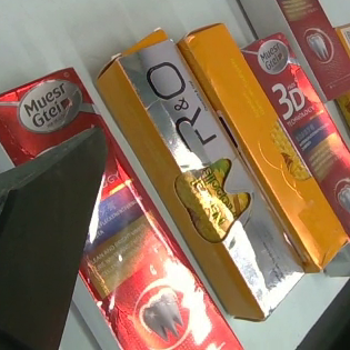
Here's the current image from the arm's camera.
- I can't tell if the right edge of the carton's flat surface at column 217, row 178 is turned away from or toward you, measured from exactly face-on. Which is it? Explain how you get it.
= Normal (right, down, forward): (0.45, -0.18, -0.87)
Result: Away.
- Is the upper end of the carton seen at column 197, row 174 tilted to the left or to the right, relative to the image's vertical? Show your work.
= Ends: upper column 125, row 48; lower column 275, row 310
Result: Left.
